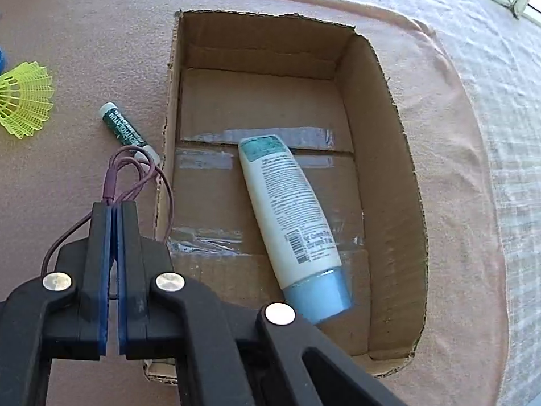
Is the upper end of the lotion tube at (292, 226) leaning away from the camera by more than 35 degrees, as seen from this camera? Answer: no
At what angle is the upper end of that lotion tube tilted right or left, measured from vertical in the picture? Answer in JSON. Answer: {"direction": "left", "degrees": 19}
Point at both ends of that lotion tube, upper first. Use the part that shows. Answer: (255, 132) and (321, 322)
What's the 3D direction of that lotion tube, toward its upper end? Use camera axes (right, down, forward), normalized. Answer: [-0.33, -0.86, 0.39]
